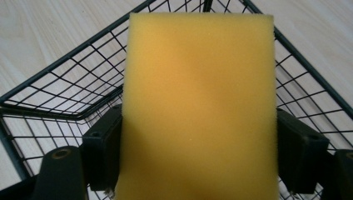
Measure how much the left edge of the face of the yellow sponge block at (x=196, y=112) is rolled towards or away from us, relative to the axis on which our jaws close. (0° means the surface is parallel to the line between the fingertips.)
Away by 2 degrees
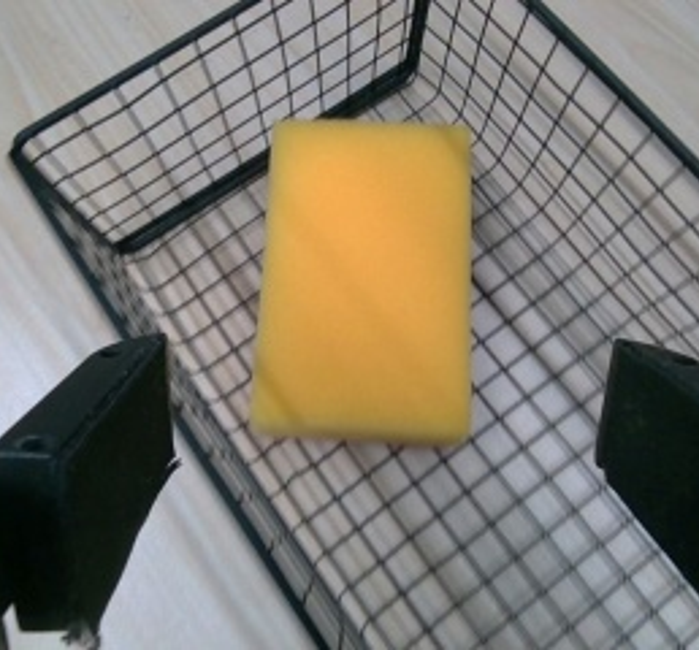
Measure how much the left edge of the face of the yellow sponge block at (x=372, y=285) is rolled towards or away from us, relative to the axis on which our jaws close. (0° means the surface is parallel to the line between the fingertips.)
Away by 2 degrees
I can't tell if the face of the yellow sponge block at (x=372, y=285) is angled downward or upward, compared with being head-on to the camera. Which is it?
Up
